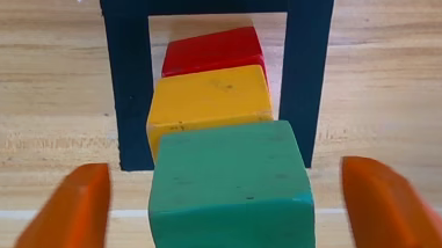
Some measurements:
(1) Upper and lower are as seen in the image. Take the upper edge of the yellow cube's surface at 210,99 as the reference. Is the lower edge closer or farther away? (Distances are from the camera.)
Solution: closer
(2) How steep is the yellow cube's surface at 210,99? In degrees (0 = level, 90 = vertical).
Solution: 87°
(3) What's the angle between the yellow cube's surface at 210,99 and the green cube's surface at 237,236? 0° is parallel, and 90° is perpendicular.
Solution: 86°
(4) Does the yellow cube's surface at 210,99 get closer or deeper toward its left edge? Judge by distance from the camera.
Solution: deeper
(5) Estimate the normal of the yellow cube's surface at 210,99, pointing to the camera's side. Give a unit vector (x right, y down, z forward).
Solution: [-0.13, -0.86, -0.50]
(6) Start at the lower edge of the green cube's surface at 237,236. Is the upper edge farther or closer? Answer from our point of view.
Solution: closer
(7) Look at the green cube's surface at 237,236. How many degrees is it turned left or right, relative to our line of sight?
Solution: right by 6°
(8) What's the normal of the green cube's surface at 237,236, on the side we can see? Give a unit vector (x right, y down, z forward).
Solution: [0.06, 0.43, -0.90]
